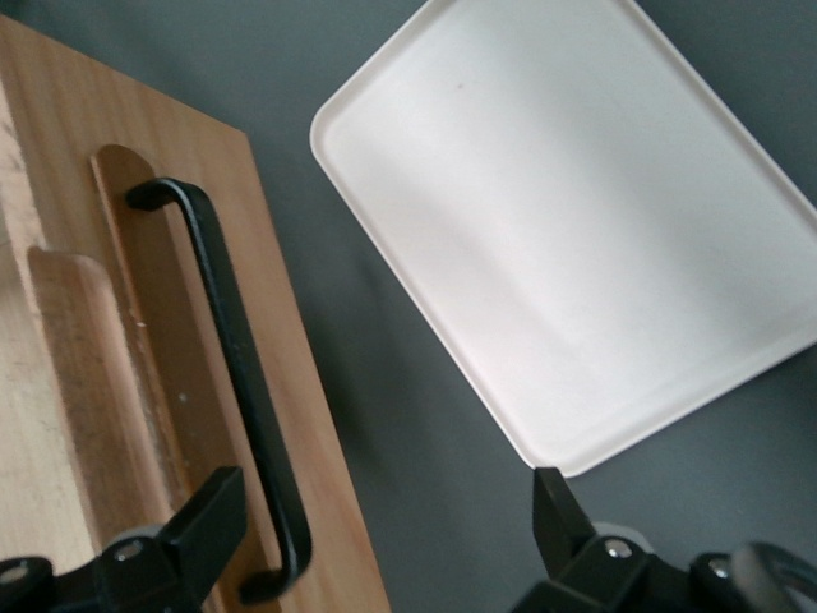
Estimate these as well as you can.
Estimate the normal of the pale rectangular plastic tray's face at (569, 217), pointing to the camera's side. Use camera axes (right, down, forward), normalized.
[-0.33, 0.05, -0.94]
